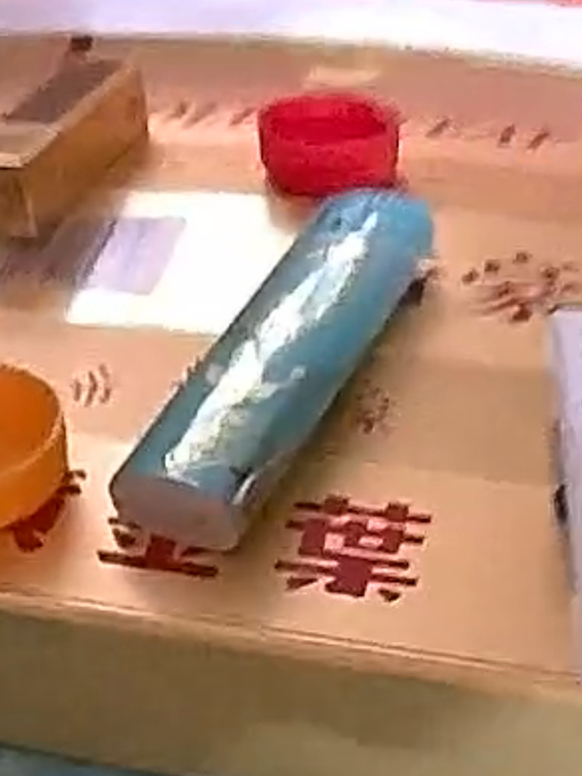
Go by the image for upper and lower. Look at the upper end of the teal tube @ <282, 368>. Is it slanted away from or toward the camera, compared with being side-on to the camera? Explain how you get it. Ends: upper <410, 190>; lower <154, 547>
Axis, lower to upper (right, down, forward): [0.43, -0.62, 0.66]
Result: away
